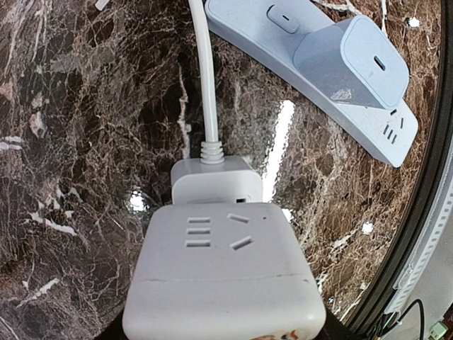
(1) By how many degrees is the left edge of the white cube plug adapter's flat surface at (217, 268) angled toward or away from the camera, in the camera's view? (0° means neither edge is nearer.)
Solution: 2° away
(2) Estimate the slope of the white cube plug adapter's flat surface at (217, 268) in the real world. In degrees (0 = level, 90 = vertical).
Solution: 82°
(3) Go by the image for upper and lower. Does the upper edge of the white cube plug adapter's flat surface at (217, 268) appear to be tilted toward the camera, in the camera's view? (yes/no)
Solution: no
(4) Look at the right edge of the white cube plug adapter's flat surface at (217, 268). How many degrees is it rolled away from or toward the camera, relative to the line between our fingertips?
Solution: 1° away
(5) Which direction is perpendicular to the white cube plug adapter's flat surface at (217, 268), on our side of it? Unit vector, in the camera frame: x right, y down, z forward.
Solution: (0.00, -0.91, -0.41)
